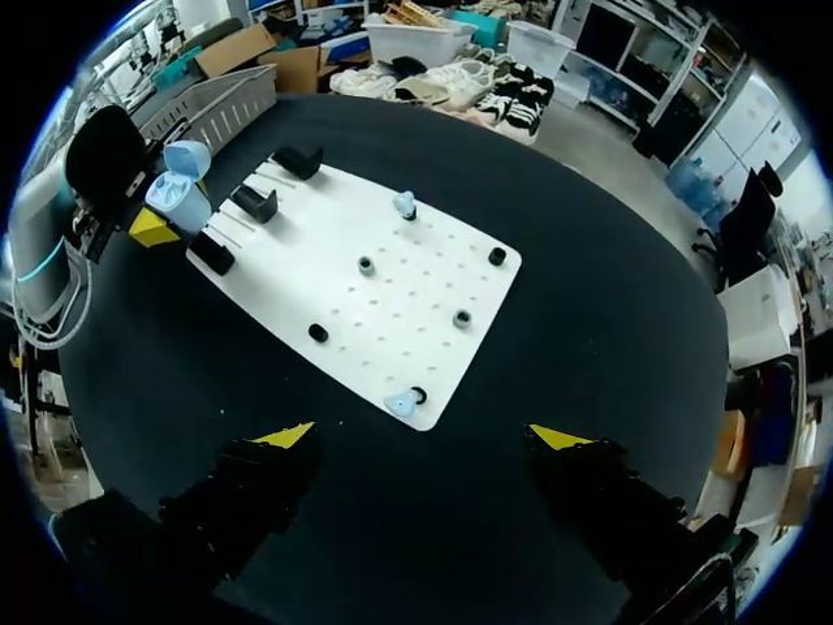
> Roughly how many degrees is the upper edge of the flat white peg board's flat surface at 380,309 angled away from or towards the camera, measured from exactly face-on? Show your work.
Normal (right, down, forward): x=0.02, y=-0.32, z=-0.95
Result: away from the camera by 20°
